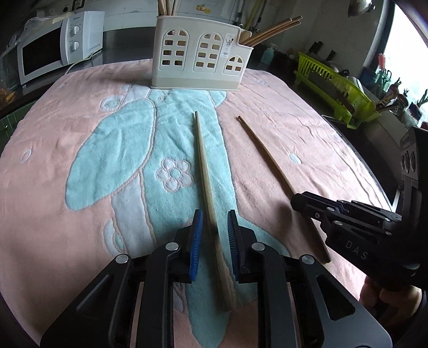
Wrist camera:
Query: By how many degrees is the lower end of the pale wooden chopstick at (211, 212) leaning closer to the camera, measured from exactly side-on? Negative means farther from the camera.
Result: 33
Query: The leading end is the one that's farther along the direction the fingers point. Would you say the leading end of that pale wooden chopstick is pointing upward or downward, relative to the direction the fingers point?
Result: Up
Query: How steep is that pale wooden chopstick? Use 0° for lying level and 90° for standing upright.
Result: 1 deg
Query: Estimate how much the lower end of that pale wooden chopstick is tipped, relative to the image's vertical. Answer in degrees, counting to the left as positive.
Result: -10
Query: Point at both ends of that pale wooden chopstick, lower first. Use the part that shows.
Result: (230, 310) and (195, 111)
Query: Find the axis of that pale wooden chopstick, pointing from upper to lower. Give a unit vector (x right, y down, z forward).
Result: [0.16, 0.81, -0.57]
